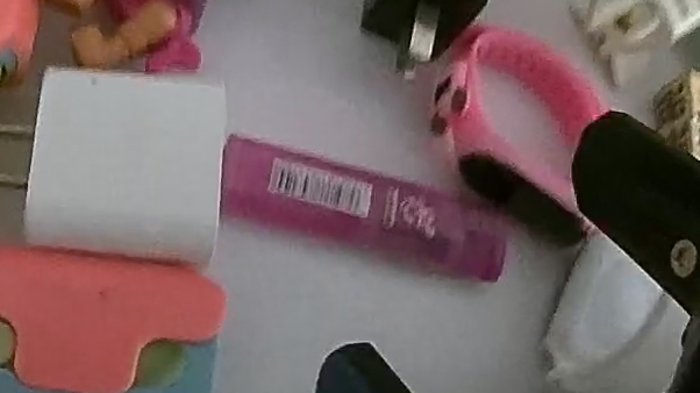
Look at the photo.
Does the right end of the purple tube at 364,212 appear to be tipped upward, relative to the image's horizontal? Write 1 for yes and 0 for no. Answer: 0
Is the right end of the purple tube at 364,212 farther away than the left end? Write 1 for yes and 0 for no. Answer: 1
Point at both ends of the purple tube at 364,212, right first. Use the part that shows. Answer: 507,253 and 218,172
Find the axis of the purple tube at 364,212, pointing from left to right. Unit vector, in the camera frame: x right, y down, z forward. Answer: (0.93, 0.26, 0.25)
